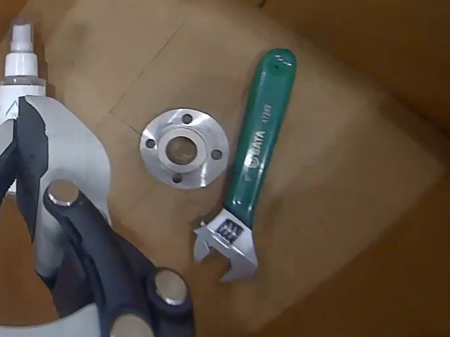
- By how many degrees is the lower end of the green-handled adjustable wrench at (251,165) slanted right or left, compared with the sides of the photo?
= 16 degrees left
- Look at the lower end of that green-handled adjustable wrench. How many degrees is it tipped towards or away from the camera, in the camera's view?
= 8 degrees away
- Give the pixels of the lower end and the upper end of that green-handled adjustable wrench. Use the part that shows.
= (217,278) and (281,48)
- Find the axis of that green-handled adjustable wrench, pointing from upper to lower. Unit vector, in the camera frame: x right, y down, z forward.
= x=-0.26, y=0.95, z=0.15
